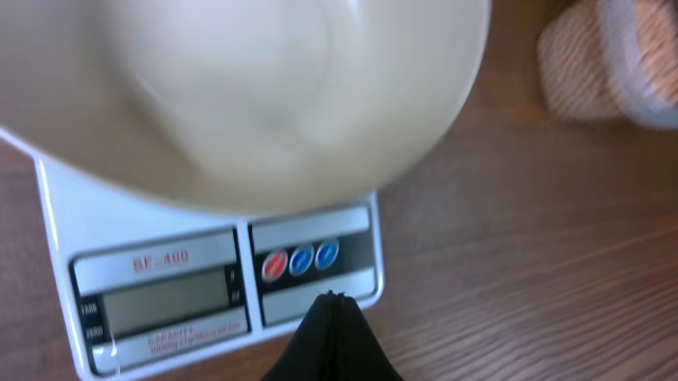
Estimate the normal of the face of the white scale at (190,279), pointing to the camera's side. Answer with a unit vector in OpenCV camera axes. x=0.40, y=0.05, z=-0.92
